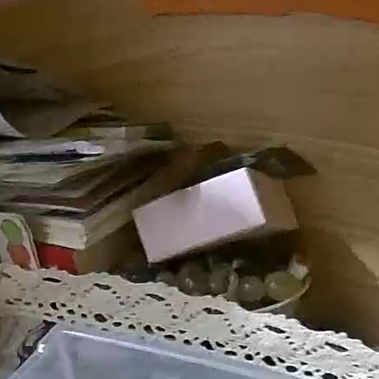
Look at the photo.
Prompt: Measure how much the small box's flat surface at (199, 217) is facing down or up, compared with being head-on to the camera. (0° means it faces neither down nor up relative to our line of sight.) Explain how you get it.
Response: Normal (right, down, forward): [-0.40, 0.04, -0.92]
Result: 6 degrees down

